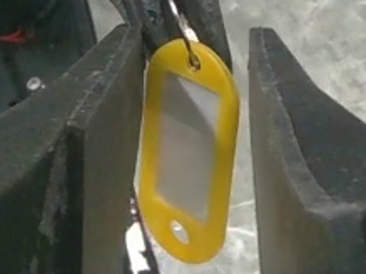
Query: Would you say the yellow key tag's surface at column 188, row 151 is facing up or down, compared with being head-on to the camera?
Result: Down
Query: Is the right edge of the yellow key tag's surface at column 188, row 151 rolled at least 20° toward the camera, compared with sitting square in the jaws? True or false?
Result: True
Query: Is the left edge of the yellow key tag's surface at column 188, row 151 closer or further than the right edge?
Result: Further
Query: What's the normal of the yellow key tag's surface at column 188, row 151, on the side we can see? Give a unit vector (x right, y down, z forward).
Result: (-0.53, 0.33, -0.78)
